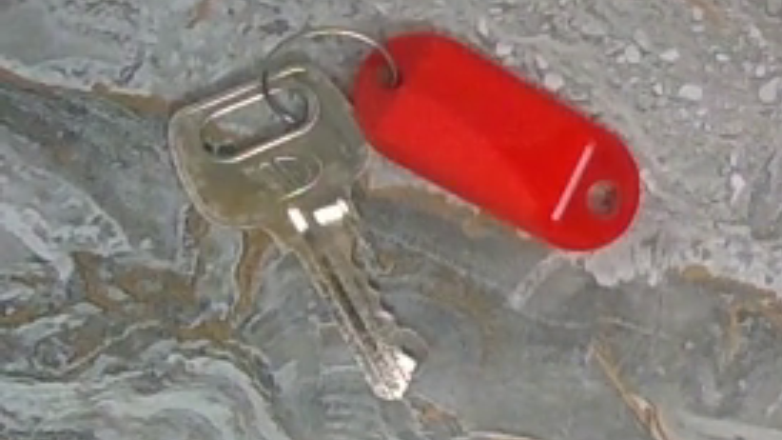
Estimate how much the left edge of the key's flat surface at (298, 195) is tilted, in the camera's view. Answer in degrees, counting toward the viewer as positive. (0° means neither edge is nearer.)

4

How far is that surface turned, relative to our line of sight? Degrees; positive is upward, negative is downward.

-5

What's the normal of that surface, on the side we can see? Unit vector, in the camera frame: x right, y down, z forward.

(0.13, 0.11, -0.99)

